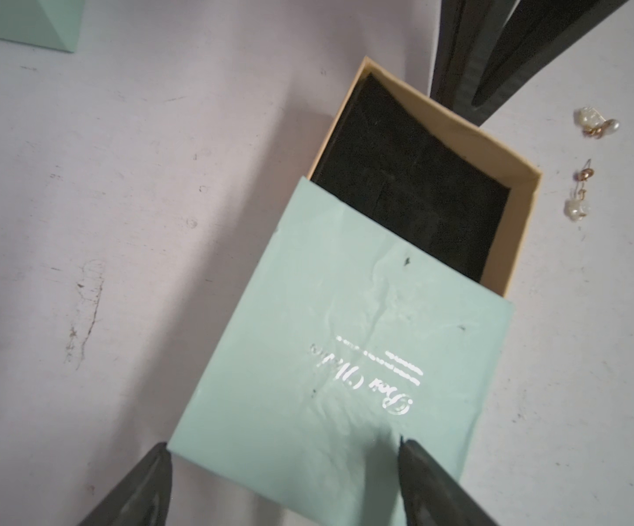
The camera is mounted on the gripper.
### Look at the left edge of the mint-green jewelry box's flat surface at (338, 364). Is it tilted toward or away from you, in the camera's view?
toward

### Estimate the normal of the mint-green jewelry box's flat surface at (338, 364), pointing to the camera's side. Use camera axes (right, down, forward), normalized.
[0.32, -0.18, -0.93]

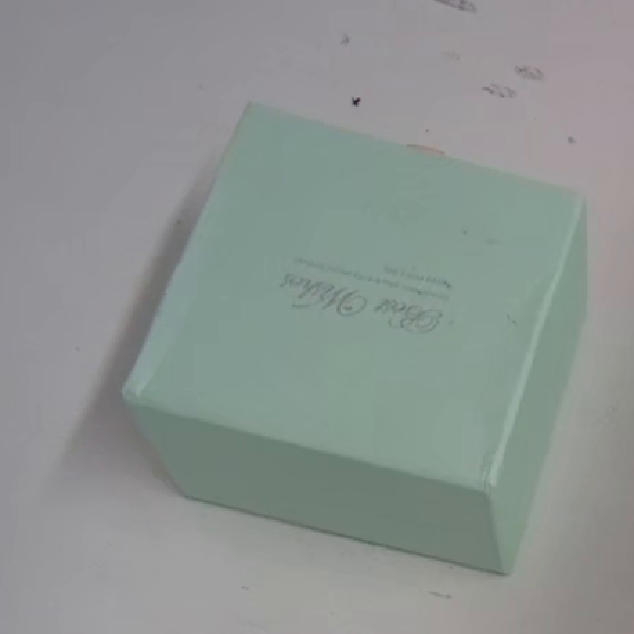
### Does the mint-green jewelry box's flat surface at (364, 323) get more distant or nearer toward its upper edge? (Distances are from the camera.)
more distant

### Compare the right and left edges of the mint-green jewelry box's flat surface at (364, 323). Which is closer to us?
right

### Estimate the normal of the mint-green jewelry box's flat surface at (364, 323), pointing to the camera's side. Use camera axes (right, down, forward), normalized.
[-0.19, -0.67, -0.72]

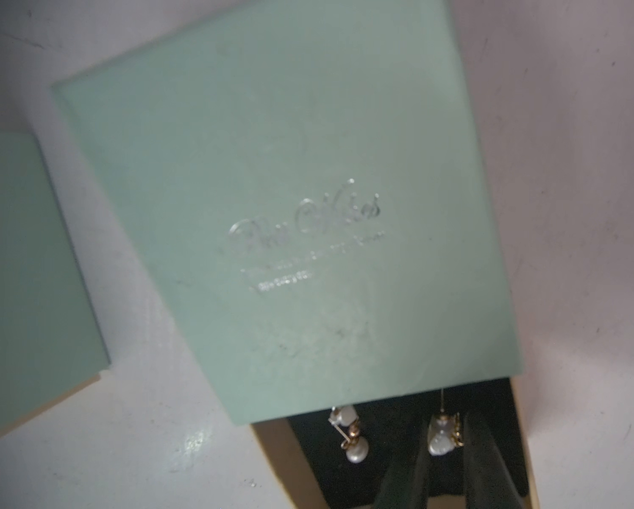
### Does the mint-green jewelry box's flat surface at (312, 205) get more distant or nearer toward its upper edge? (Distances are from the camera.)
nearer

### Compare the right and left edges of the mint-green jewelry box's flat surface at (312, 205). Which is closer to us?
right

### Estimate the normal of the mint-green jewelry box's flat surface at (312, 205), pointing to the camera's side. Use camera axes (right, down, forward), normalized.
[-0.36, 0.29, -0.89]

